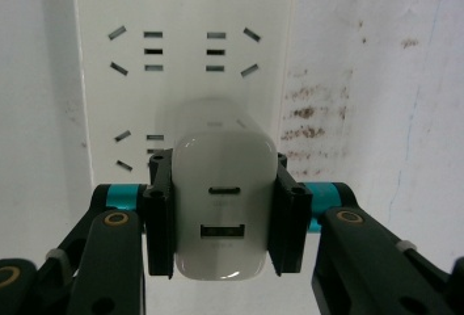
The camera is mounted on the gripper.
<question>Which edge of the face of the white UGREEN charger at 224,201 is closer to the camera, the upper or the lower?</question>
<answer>upper</answer>
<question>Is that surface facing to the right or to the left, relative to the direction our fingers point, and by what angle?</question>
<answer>0 degrees</answer>
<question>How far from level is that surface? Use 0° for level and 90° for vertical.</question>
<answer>1 degree</answer>
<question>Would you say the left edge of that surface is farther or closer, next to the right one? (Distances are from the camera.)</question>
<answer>closer</answer>
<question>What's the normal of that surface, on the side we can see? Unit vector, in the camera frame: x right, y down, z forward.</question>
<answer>(0.16, 0.29, -0.94)</answer>
